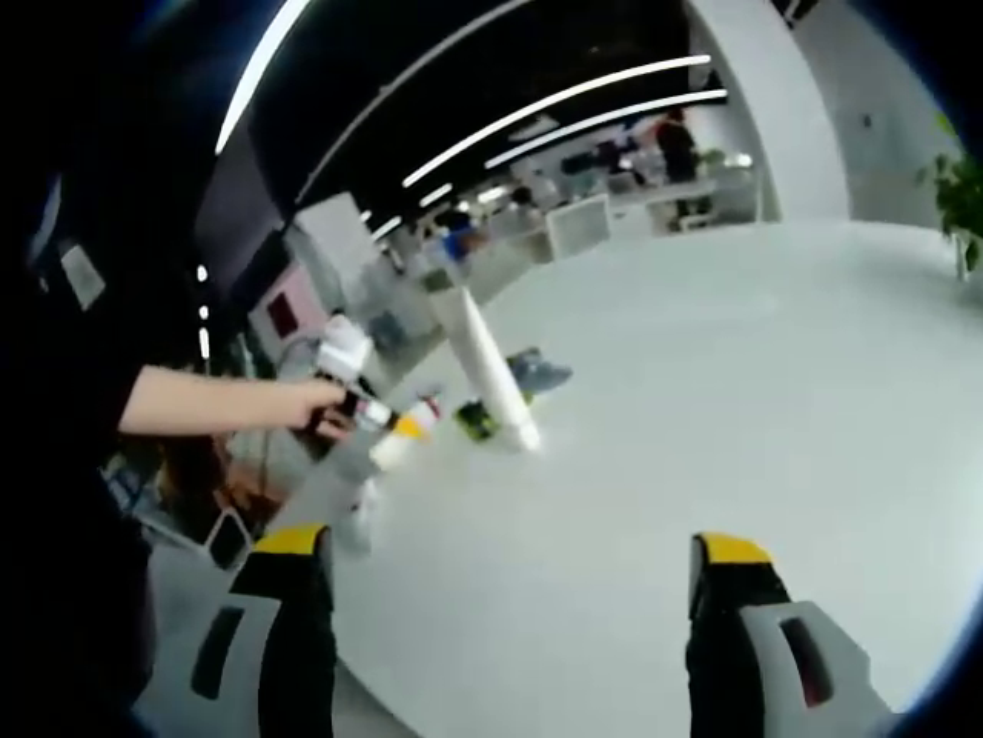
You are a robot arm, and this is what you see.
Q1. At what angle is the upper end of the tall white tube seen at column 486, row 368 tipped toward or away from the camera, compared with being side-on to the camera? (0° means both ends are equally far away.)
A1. 23° toward the camera

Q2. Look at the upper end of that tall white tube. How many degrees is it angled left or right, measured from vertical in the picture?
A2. 29° left

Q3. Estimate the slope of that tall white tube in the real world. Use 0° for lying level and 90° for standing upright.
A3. 88°

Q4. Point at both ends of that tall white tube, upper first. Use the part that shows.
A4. column 441, row 286 and column 532, row 450

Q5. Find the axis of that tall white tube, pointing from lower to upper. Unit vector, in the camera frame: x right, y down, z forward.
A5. (-0.45, -0.82, -0.36)

